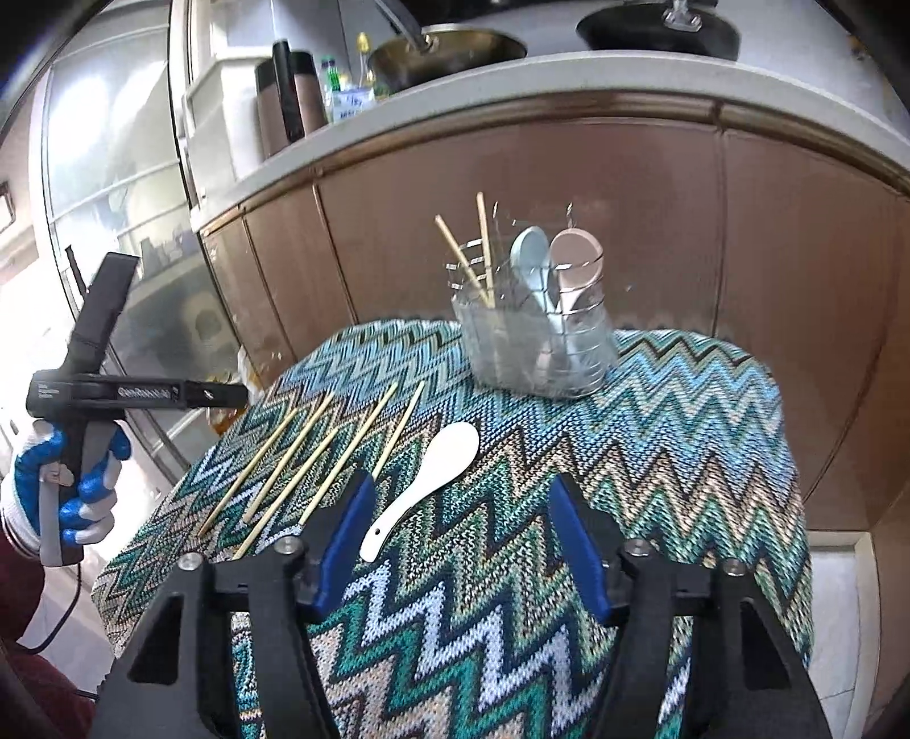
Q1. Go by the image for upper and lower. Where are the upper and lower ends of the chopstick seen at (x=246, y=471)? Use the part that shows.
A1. (x=298, y=407) and (x=199, y=536)

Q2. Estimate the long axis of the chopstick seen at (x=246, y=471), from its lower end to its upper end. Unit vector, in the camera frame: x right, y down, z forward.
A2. [0.29, -0.56, 0.78]

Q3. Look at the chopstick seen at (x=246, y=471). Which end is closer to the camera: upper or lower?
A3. Lower

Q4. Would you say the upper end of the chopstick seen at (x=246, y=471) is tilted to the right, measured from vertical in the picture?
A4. Yes

